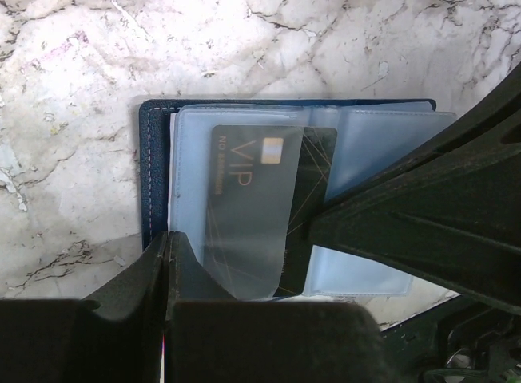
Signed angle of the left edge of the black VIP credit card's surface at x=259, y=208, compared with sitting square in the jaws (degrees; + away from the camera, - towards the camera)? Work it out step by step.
Normal (right, down, forward): [0.38, 0.27, -0.89]
Line between the fingertips: [0.97, 0.00, 0.22]
Result: -10
